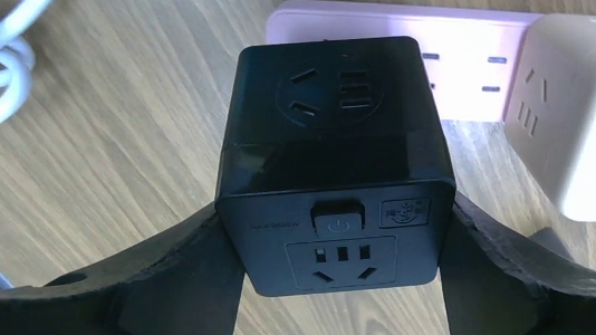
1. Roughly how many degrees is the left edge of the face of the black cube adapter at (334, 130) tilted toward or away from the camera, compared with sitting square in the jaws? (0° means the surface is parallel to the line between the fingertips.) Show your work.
Normal (right, down, forward): x=-0.14, y=-0.59, z=-0.80
Line between the fingertips: x=0.99, y=-0.01, z=-0.14
Result: Away by 1 deg.
